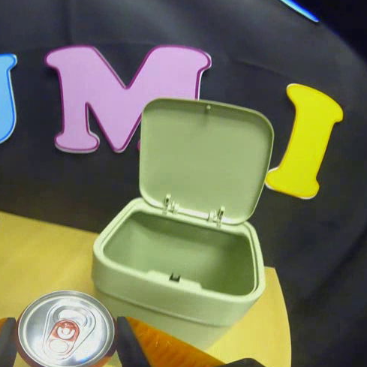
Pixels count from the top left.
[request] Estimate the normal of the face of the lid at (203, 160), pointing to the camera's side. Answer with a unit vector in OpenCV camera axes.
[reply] [-0.15, 0.33, -0.93]
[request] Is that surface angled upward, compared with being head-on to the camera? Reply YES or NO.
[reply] NO
